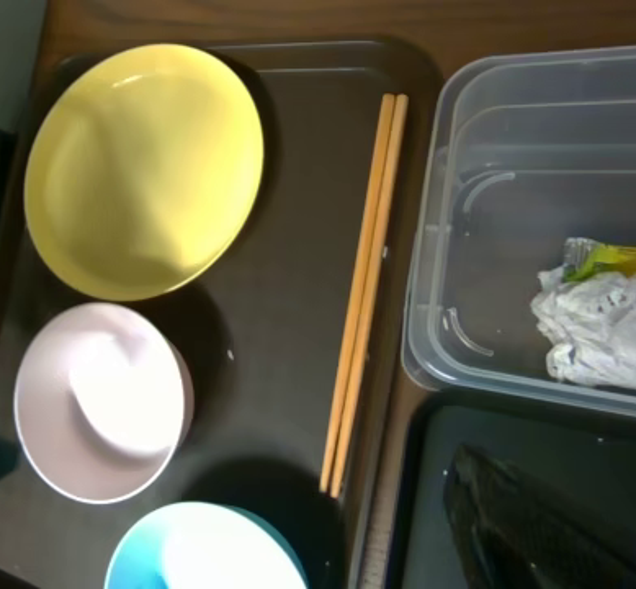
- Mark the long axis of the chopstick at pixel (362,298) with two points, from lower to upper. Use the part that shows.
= (329,496) and (395,95)
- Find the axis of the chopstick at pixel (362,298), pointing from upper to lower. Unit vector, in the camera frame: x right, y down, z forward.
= (-0.16, 0.98, -0.13)
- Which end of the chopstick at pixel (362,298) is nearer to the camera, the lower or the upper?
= Lower.
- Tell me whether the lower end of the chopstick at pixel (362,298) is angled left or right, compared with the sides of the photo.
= Left.
